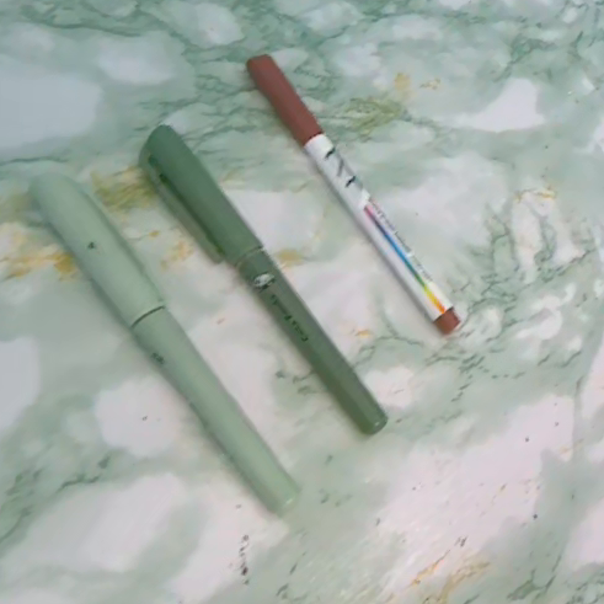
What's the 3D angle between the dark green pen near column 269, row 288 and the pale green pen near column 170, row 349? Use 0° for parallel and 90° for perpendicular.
3°.
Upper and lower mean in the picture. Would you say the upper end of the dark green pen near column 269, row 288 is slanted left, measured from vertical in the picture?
Yes.
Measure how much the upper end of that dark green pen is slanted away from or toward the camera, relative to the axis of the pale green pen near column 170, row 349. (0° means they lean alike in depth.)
0°.
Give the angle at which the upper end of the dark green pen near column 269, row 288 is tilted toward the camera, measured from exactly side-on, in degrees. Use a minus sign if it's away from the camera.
-12
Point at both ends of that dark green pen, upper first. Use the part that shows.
column 145, row 135 and column 382, row 426
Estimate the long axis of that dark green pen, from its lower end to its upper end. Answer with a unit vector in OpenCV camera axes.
[-0.61, -0.77, 0.17]
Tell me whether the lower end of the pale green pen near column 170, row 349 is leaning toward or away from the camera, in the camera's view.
Toward.
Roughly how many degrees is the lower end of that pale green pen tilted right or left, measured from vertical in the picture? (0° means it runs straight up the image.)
Right by 36°.
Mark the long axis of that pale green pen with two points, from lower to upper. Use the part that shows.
column 286, row 508 and column 43, row 174
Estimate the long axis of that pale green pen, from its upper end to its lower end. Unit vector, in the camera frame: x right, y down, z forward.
[0.57, 0.80, -0.16]
